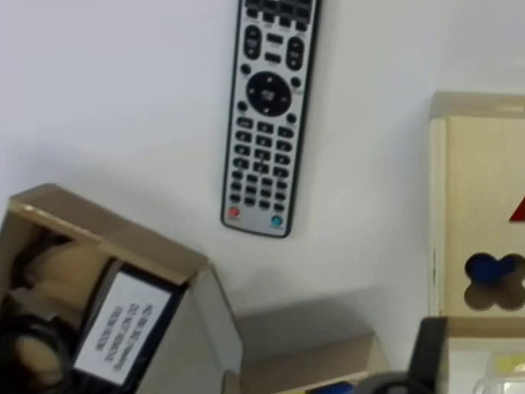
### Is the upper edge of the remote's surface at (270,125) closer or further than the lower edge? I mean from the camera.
closer

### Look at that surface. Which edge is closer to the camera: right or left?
right

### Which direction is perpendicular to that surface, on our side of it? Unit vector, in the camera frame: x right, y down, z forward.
x=-0.24, y=0.27, z=-0.93

